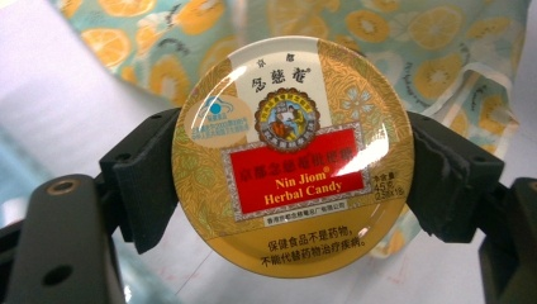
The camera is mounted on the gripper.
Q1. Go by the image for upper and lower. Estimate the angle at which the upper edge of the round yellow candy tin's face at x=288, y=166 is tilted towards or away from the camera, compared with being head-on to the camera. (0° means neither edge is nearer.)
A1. 7 deg towards the camera.

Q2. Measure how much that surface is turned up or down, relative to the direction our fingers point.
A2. 14 deg up.

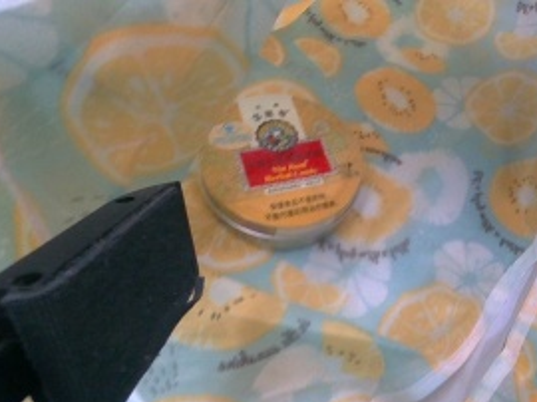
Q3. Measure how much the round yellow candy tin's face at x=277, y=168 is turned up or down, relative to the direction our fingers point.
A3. 44 deg up.

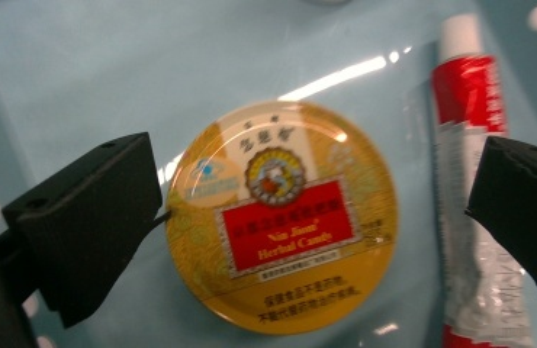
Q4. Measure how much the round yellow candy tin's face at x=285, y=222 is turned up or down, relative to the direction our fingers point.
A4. 22 deg up.

